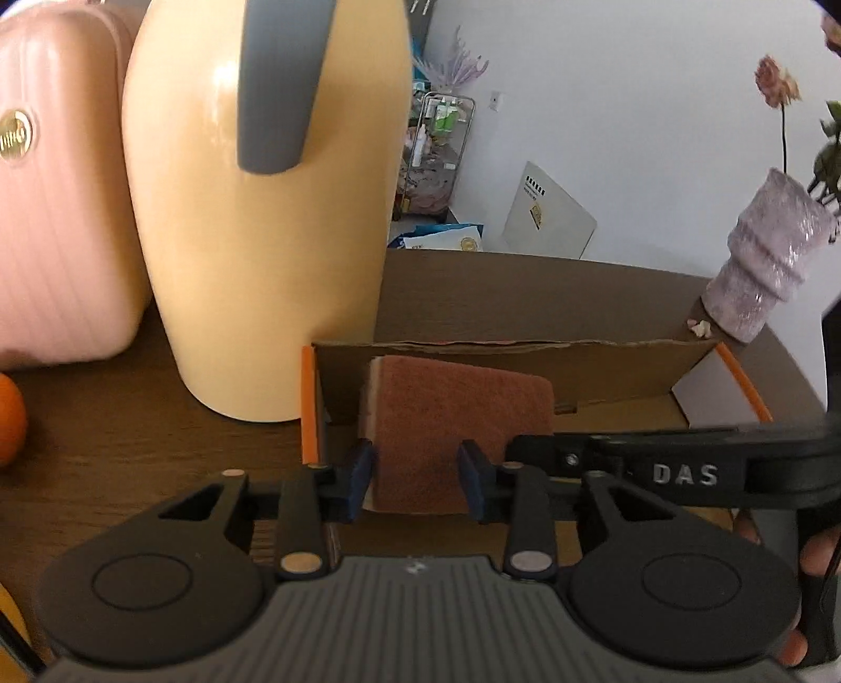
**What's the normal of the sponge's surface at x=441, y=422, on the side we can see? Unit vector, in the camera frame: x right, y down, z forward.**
[0.42, -0.26, -0.87]

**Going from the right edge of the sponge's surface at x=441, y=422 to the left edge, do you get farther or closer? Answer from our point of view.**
closer

